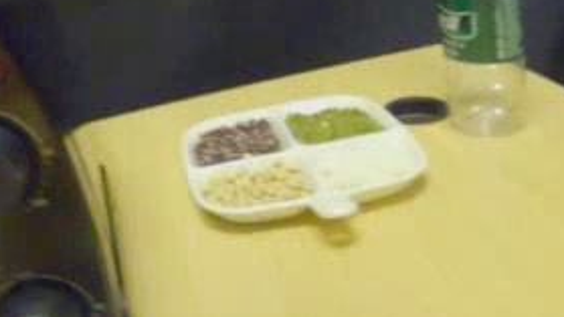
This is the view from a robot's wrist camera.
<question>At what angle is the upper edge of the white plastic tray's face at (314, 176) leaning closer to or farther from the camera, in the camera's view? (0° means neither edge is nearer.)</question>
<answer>59° farther from the camera</answer>
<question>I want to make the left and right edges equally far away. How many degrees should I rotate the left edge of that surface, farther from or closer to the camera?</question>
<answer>Turn it 6° closer to the camera</answer>
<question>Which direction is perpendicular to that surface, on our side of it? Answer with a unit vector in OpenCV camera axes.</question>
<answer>x=-0.09, y=-0.87, z=-0.48</answer>
